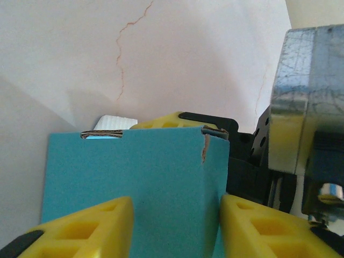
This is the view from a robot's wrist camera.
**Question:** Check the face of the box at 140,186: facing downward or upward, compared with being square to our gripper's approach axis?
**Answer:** upward

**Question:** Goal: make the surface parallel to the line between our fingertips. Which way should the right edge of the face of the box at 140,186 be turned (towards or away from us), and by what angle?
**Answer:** turn it away from us by 32°

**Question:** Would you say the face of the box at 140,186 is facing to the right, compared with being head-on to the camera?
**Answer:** no

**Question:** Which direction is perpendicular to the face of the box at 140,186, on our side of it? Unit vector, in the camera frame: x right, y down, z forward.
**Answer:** [-0.54, -0.12, -0.83]

